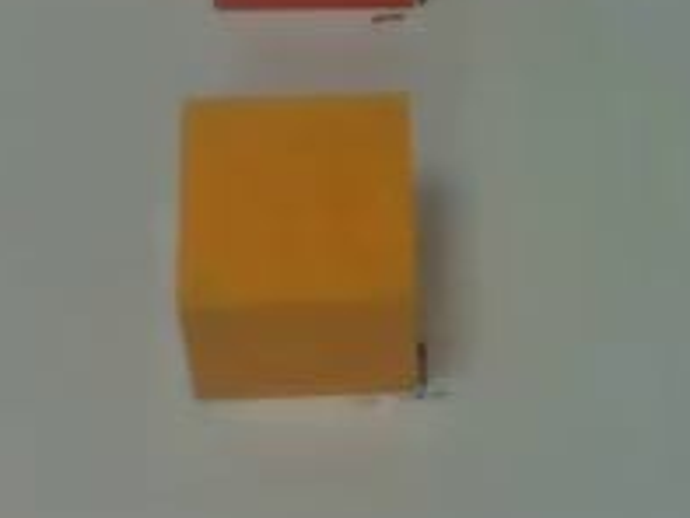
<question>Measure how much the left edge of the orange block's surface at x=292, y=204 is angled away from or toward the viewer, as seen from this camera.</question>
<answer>2 deg away from the viewer</answer>
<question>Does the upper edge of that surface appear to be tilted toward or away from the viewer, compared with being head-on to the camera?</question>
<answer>Away from the viewer</answer>
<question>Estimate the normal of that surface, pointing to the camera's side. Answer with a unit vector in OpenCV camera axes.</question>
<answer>[0.00, -0.47, -0.89]</answer>
